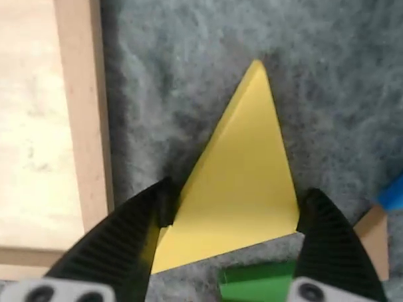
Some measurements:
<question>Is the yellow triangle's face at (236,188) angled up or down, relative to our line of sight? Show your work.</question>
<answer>Normal (right, down, forward): (0.04, 0.50, -0.86)
Result: Down</answer>
